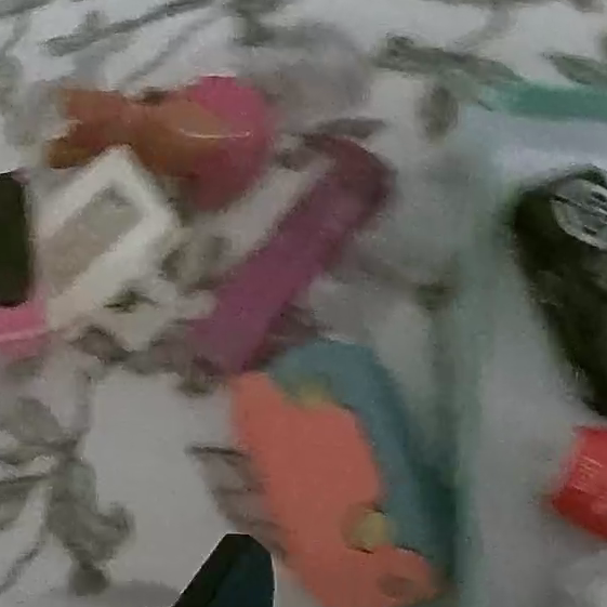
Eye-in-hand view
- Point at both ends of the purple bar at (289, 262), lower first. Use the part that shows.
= (204, 371) and (379, 158)
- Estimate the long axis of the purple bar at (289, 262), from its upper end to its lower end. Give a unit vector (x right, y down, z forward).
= [-0.62, 0.77, -0.15]
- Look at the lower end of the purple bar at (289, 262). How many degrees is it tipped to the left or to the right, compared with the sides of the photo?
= 39° left
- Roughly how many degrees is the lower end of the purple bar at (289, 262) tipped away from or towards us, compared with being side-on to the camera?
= 11° towards
